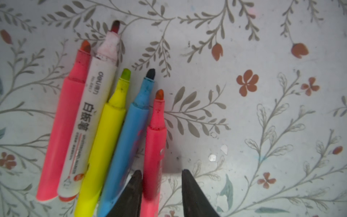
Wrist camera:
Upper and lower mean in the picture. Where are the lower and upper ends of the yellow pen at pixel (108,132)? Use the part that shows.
(82,216) and (127,69)
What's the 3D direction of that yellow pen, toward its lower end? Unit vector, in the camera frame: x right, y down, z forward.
[-0.37, 0.92, 0.13]
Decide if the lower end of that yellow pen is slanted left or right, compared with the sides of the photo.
left
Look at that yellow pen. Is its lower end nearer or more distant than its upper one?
more distant
